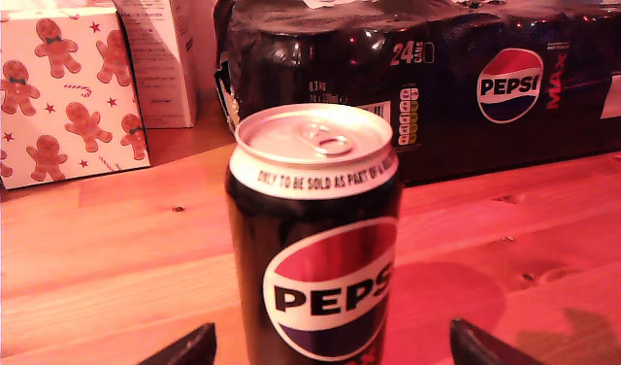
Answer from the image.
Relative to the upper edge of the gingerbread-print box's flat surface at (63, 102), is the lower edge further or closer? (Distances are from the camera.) Further.
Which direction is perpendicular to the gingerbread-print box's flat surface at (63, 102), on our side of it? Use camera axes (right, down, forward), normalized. x=0.39, y=0.42, z=-0.82
